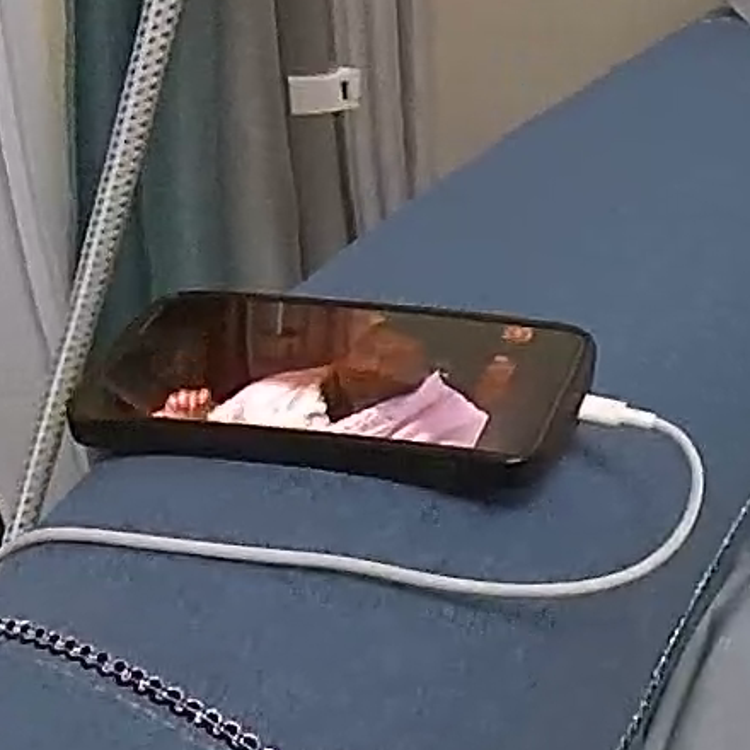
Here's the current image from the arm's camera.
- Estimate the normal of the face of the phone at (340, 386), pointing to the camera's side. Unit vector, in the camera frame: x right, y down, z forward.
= x=-0.07, y=-0.83, z=-0.56
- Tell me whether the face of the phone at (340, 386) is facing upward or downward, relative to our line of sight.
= Up.
